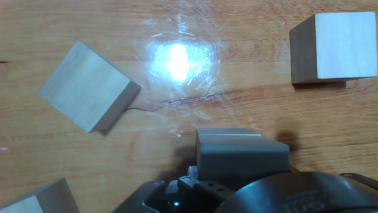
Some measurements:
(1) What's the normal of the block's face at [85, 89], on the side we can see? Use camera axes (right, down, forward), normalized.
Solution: x=0.00, y=0.00, z=-1.00
